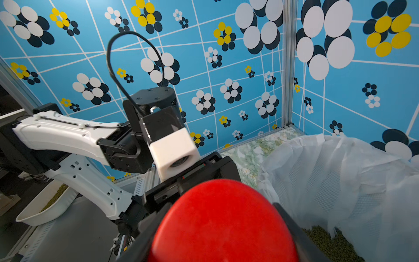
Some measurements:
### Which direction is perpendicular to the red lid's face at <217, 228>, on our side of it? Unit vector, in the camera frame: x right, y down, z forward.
[-0.01, -0.62, -0.78]

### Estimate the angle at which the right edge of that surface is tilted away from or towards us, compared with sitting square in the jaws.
Away from us by 2 degrees

